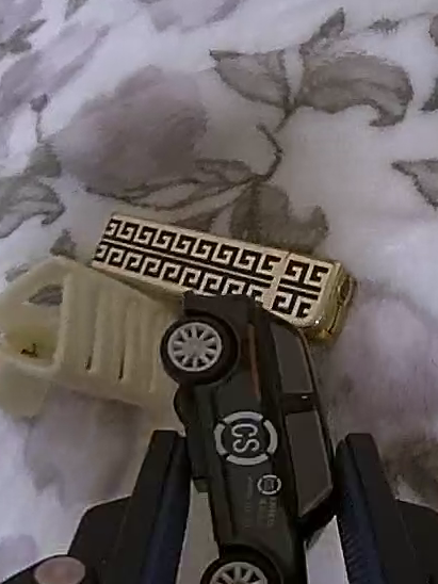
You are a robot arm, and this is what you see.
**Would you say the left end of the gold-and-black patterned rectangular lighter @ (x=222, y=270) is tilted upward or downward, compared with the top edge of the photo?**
Upward

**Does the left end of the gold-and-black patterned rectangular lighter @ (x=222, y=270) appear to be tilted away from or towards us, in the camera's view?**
Away from us

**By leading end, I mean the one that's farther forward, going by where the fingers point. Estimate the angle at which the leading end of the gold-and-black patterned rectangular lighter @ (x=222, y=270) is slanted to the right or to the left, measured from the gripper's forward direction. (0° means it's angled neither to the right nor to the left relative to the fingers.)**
59 deg to the left

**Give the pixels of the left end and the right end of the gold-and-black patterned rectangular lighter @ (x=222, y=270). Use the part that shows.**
(x=95, y=237) and (x=348, y=303)

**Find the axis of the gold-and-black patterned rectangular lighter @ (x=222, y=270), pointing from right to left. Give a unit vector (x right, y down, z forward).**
x=-0.82, y=-0.24, z=0.51

